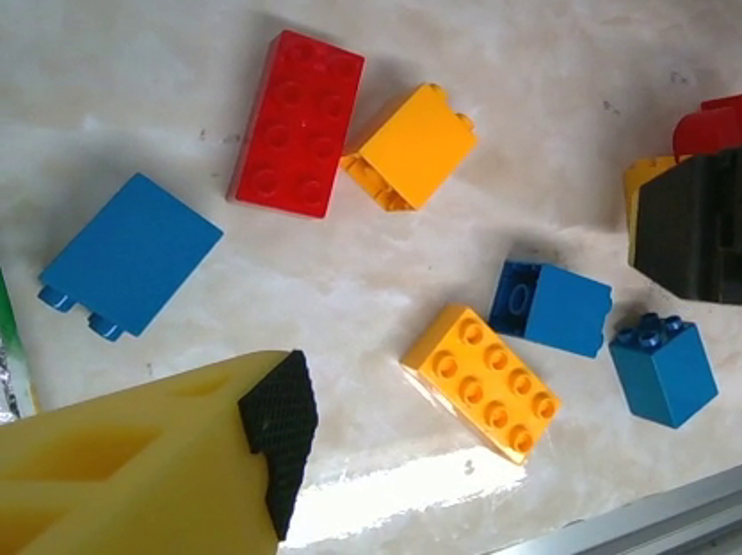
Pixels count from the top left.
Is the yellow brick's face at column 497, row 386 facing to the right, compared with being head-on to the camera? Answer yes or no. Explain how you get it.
Normal (right, down, forward): [0.30, 0.08, -0.95]
Result: Yes.
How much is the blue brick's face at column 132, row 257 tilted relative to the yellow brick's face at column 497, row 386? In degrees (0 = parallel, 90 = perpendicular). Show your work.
Normal (right, down, forward): [0.36, 0.07, -0.93]
Other normal: [0.30, 0.08, -0.95]
Result: 4°.
